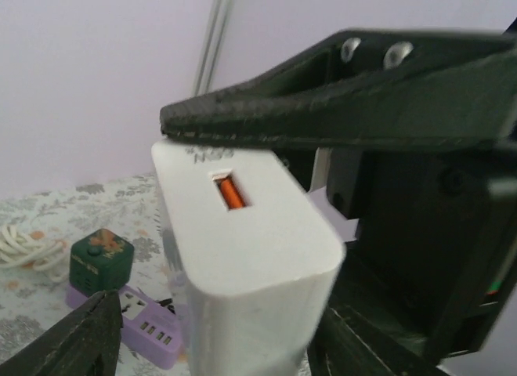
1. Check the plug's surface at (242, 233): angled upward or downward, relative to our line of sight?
upward
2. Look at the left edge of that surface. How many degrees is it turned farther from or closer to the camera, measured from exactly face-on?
closer to the camera by 1°
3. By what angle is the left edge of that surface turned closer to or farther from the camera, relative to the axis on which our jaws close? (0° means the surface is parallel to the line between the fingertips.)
farther from the camera by 2°
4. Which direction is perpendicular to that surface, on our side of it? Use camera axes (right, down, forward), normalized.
[0.04, -0.76, -0.65]
